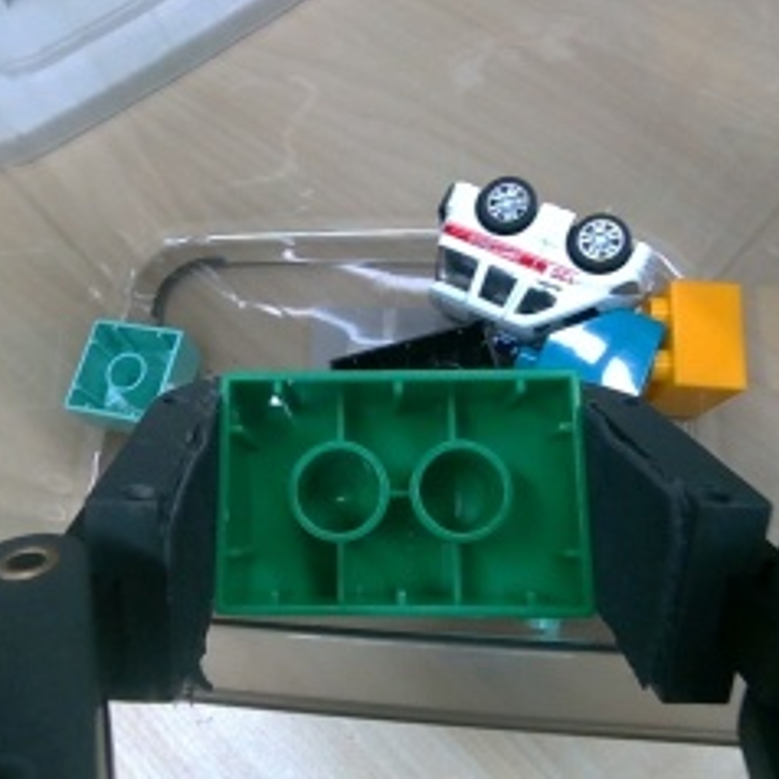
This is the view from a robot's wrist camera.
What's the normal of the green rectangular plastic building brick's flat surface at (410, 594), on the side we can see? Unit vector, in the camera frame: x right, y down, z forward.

x=-0.03, y=-0.18, z=-0.98

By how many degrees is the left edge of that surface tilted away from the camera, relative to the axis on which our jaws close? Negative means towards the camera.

6

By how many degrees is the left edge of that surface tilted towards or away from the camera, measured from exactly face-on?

0°

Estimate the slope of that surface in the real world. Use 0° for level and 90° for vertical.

9°

